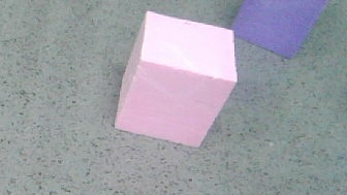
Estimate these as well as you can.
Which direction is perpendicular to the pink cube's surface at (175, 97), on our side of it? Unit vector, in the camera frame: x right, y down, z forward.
[-0.02, 0.60, -0.80]
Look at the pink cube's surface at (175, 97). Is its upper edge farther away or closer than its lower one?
Closer.
